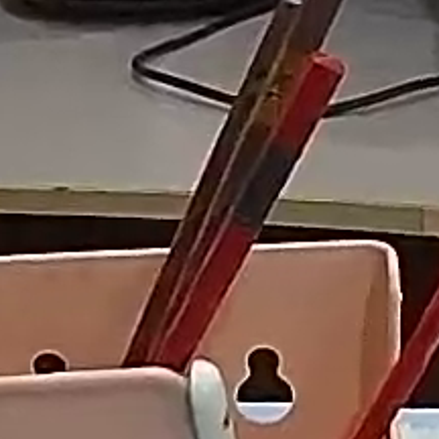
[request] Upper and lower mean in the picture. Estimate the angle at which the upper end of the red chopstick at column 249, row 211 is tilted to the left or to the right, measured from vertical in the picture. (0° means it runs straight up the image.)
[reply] to the right by 28 degrees
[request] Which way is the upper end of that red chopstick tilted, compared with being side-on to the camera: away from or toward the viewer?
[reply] toward the viewer
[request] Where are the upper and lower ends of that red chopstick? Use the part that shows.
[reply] column 332, row 56 and column 168, row 367
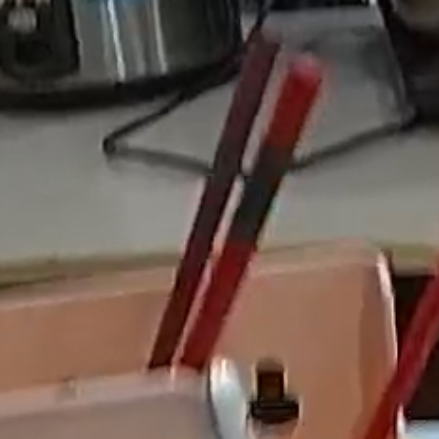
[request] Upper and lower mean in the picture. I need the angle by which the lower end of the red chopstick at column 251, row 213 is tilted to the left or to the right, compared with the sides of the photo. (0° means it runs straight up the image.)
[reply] to the left by 21 degrees
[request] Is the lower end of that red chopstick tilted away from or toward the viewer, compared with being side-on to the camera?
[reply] away from the viewer
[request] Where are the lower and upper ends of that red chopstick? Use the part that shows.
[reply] column 190, row 369 and column 312, row 58
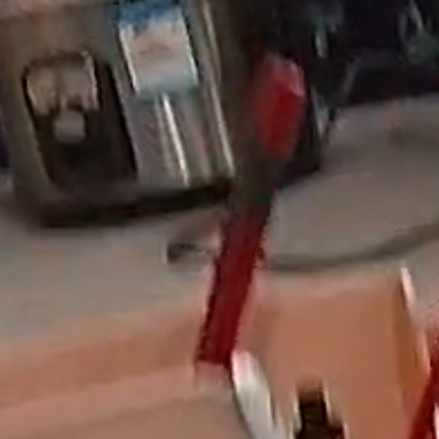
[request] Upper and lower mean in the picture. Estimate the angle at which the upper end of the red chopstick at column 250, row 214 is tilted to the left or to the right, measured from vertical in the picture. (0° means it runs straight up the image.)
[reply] to the right by 15 degrees
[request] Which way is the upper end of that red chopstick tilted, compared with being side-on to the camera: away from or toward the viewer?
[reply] toward the viewer
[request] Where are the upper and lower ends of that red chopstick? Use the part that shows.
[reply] column 292, row 59 and column 208, row 370
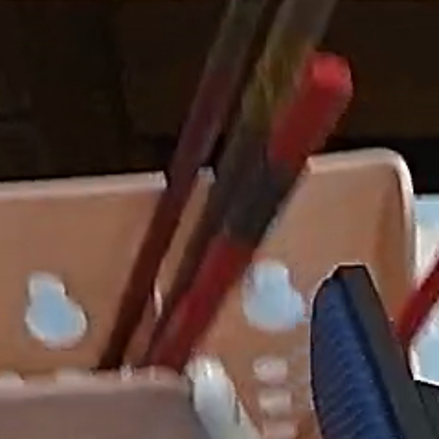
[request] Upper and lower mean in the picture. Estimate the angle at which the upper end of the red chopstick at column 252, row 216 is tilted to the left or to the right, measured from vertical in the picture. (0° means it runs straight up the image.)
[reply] to the right by 31 degrees
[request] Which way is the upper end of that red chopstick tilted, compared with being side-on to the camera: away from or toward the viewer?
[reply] toward the viewer
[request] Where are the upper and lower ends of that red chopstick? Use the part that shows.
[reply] column 343, row 60 and column 159, row 371
